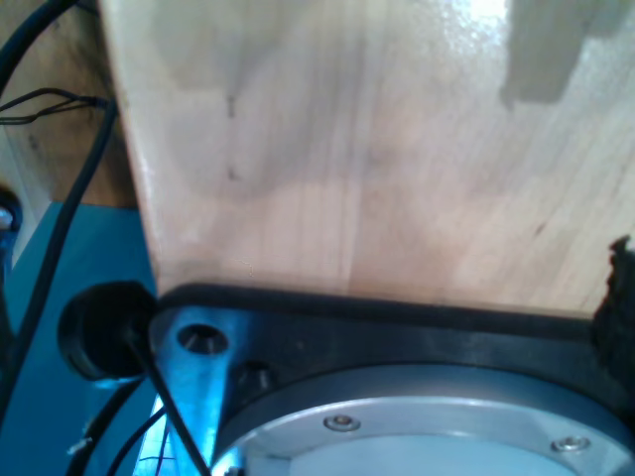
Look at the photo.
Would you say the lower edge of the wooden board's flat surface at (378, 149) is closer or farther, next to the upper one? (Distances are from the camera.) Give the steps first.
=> Normal (right, down, forward): x=-0.06, y=0.70, z=-0.72
Result: farther
